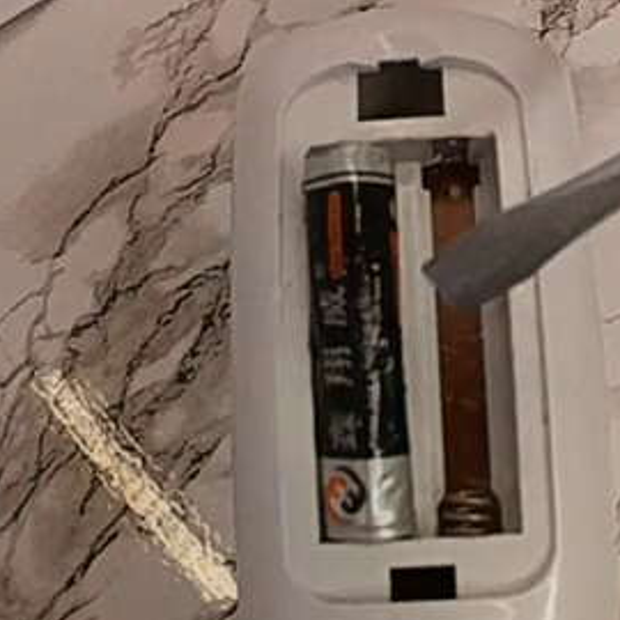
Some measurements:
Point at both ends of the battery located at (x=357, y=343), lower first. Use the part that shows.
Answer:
(x=369, y=543) and (x=348, y=142)
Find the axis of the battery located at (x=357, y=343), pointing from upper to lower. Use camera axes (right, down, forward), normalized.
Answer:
x=0.04, y=0.97, z=-0.25
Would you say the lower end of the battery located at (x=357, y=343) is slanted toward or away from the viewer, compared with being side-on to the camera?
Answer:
toward
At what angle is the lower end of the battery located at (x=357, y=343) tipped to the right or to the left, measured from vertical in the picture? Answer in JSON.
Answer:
{"direction": "right", "degrees": 3}
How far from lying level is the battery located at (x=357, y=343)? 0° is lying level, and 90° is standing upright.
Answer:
9°
